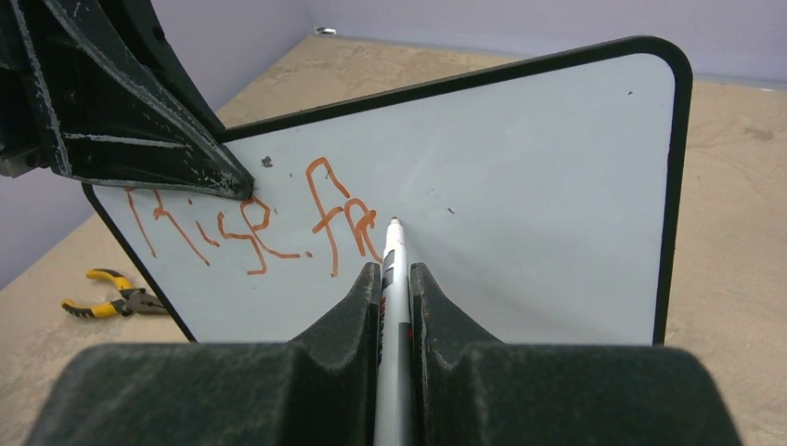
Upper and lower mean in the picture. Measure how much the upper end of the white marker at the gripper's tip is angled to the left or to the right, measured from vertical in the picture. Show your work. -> Ends: upper column 395, row 217; lower column 394, row 445
Result: 0°
